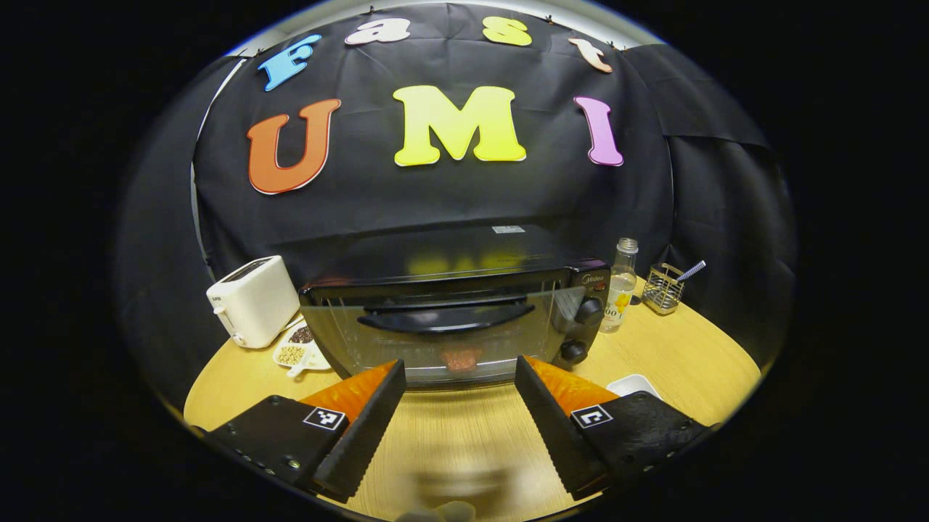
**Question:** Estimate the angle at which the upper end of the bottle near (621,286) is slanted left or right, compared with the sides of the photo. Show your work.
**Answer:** Ends: upper (627,238); lower (609,333)
Result: 11 deg right.

